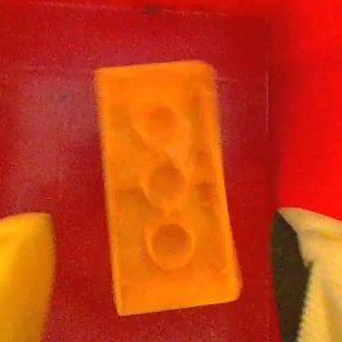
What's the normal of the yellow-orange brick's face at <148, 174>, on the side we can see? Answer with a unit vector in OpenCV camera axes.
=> [0.07, 0.00, -1.00]
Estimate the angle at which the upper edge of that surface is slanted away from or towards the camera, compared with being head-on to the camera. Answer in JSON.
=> {"direction": "none", "degrees": 0}
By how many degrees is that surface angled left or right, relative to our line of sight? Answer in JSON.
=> {"direction": "right", "degrees": 2}
